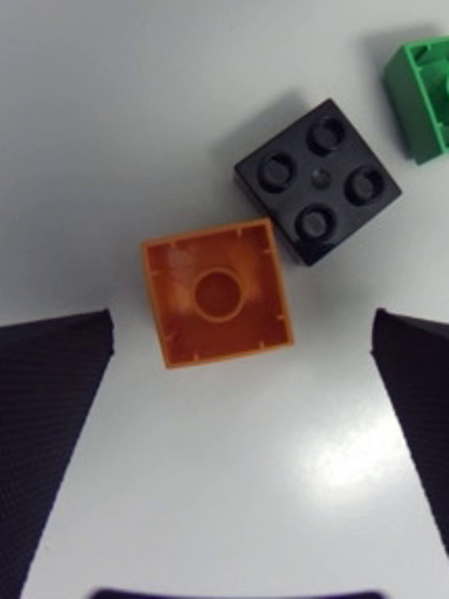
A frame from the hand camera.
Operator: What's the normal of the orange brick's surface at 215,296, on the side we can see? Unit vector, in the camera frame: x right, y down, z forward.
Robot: (-0.14, 0.04, -0.99)
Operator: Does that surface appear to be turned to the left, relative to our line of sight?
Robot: yes
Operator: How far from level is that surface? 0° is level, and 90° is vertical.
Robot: 8°
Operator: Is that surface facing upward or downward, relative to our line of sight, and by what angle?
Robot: 2° down
